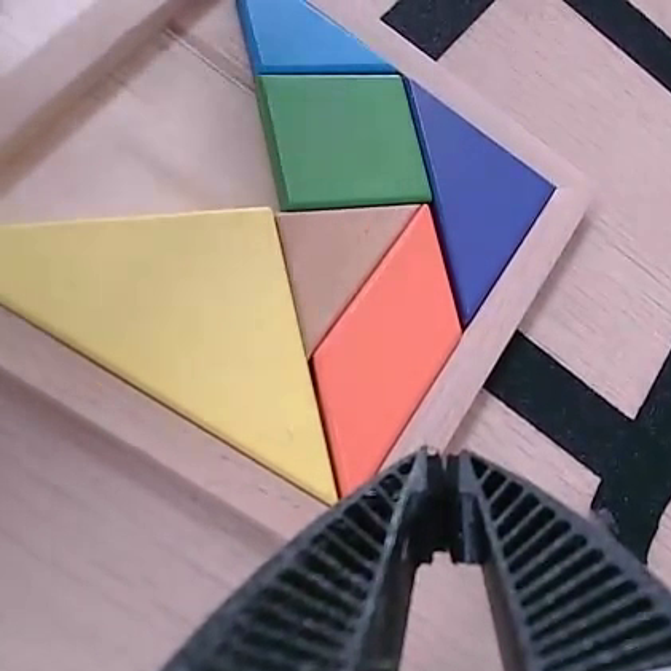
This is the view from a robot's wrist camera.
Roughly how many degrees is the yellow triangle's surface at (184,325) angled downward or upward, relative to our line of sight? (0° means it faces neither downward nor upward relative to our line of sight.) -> Up by 20 deg
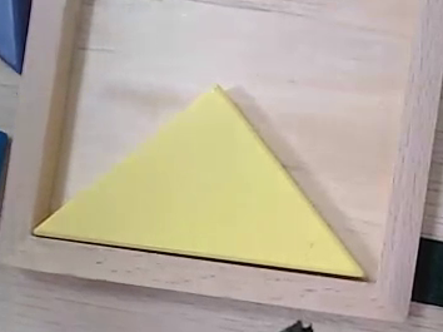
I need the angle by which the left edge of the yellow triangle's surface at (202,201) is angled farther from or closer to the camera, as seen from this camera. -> Farther by 18 deg
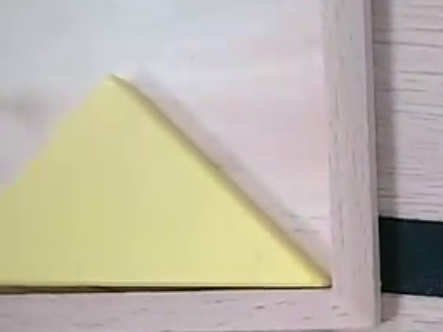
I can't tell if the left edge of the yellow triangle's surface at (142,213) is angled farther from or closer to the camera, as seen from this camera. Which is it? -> Farther
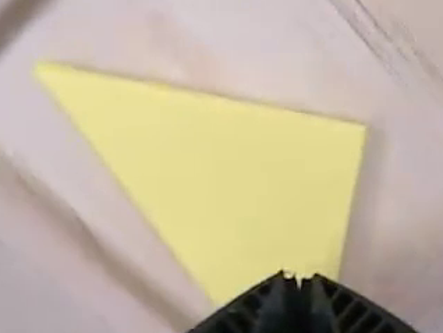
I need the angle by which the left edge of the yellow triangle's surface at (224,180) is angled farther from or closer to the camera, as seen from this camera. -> Farther by 6 deg
